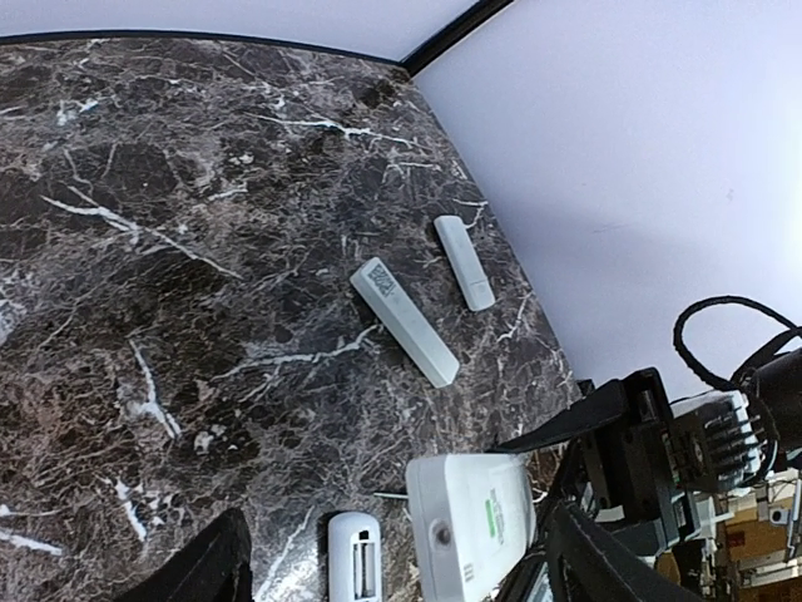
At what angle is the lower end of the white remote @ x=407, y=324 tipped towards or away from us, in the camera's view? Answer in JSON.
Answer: {"direction": "away", "degrees": 16}
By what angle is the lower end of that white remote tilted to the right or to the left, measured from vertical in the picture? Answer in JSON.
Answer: {"direction": "right", "degrees": 37}
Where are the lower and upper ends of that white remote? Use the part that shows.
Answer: x=451, y=382 and x=362, y=265
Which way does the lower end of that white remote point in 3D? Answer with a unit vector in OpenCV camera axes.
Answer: x=0.59, y=0.78, z=0.23
